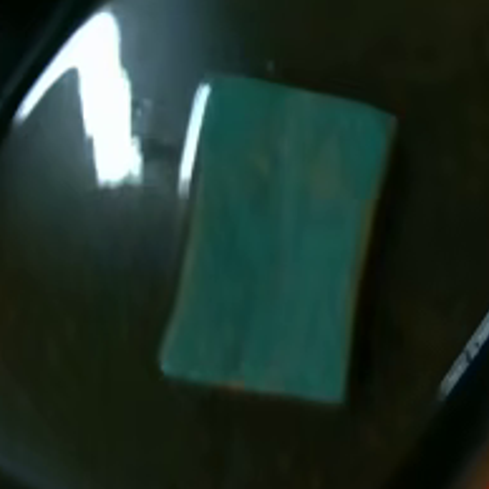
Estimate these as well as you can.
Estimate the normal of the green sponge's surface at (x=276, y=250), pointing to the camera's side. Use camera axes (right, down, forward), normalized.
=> (-0.13, 0.02, -0.99)
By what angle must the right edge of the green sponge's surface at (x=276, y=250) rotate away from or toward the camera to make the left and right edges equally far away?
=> Turn it 5° away from the camera.
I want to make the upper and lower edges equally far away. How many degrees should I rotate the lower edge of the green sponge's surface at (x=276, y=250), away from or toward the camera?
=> Turn it 2° toward the camera.
